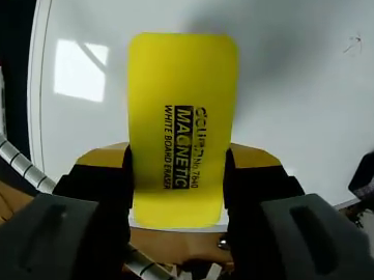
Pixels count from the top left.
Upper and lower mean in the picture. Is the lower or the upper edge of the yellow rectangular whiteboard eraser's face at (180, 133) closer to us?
upper
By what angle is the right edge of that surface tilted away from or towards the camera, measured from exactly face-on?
away by 4 deg
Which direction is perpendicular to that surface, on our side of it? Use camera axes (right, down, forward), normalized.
[0.09, 0.38, -0.92]
